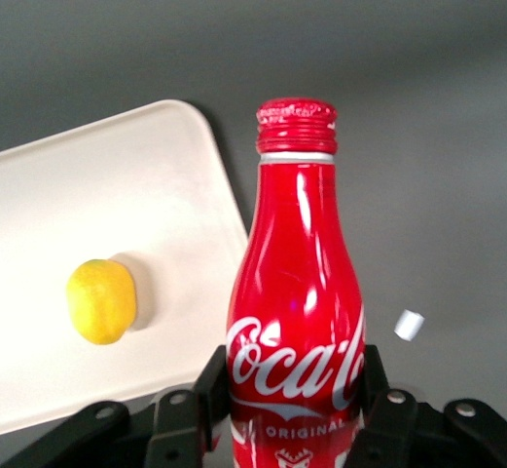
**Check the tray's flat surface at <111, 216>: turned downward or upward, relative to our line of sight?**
Downward.

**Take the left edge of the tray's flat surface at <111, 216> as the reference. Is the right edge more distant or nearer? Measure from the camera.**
Nearer.

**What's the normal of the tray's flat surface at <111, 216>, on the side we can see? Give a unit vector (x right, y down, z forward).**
(-0.16, 0.22, -0.96)

